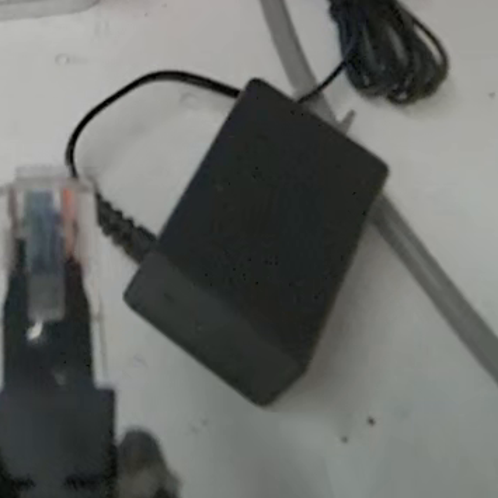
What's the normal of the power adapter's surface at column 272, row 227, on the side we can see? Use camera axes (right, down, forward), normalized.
(0.33, -0.40, -0.85)

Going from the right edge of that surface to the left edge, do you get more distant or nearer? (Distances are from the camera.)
nearer

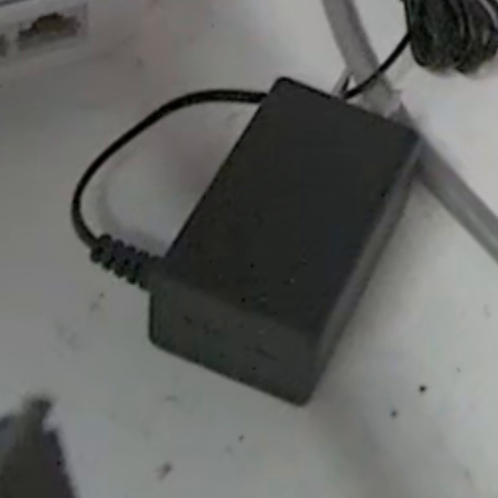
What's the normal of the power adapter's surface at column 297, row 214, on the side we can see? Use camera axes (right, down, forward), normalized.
(0.01, -0.53, -0.85)

